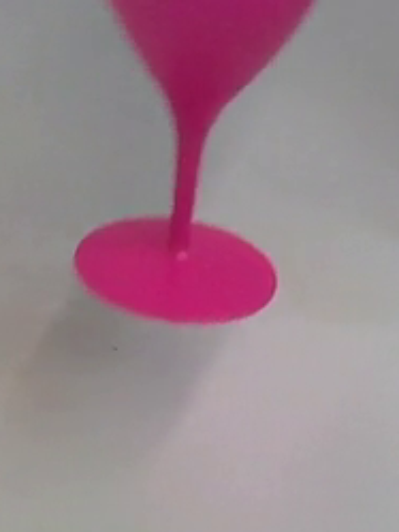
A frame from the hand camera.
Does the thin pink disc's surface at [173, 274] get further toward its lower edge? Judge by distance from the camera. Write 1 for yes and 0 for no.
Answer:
0
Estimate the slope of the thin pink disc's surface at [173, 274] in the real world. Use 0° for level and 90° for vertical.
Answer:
17 degrees.
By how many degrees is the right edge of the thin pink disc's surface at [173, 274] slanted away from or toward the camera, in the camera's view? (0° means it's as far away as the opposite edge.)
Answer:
8 degrees away from the camera.
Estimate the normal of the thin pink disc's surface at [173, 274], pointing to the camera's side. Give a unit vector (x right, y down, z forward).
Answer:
(0.10, -0.82, -0.57)
